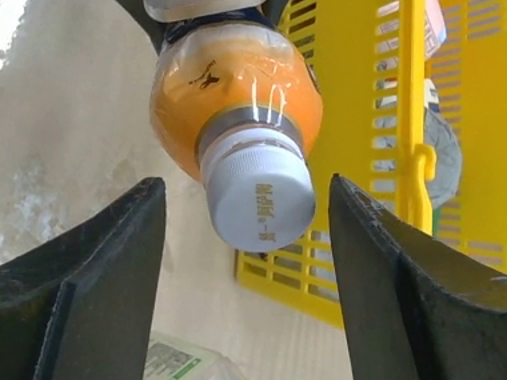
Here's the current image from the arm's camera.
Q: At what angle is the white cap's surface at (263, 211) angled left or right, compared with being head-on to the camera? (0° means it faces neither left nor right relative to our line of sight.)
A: 6 deg right
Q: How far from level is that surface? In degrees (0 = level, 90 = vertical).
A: 48 deg
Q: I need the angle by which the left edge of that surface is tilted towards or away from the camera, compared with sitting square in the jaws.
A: 4 deg towards the camera
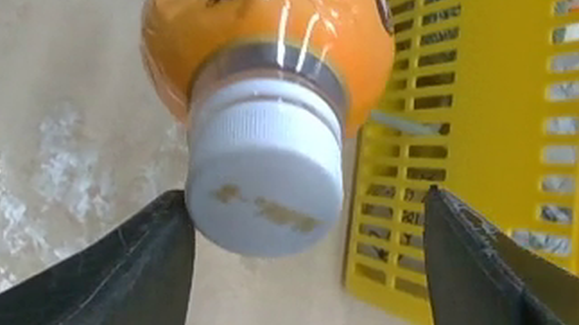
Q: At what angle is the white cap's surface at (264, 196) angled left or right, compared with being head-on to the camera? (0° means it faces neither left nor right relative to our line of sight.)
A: 3 deg left
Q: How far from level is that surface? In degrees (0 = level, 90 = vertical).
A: 52 deg
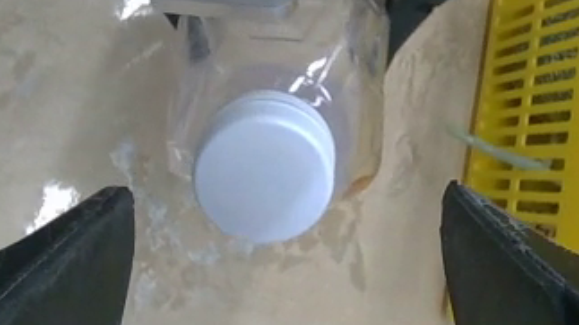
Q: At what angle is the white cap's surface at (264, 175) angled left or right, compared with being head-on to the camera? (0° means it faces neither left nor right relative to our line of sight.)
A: 4 deg left
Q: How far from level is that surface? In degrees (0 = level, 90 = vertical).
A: 38 deg
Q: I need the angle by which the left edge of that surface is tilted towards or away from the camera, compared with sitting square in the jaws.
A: 1 deg away from the camera
